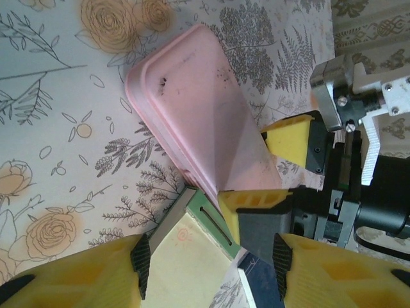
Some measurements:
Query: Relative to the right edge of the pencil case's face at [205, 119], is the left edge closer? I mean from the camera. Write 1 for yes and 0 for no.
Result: 1
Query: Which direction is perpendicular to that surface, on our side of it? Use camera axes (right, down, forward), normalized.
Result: x=0.68, y=0.03, z=-0.73
